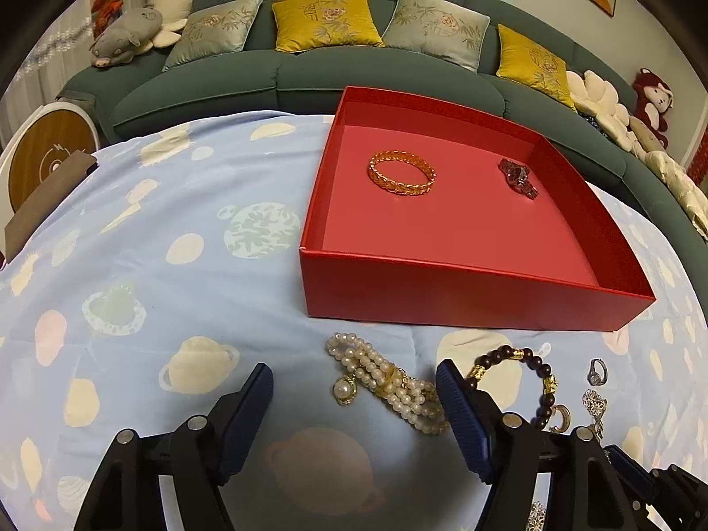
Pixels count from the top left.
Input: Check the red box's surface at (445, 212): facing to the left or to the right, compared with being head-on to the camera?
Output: To the right.
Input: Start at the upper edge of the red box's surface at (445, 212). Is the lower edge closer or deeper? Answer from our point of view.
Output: Closer.
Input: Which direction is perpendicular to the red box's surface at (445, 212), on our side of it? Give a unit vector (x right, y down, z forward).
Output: [0.08, -0.61, -0.79]
